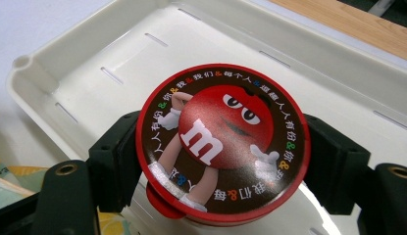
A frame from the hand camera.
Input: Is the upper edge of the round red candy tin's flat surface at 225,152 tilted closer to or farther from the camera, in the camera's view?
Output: farther
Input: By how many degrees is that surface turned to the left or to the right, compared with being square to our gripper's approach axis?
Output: left by 1 deg
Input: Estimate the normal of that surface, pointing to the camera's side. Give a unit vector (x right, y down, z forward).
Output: (0.02, -0.47, -0.88)
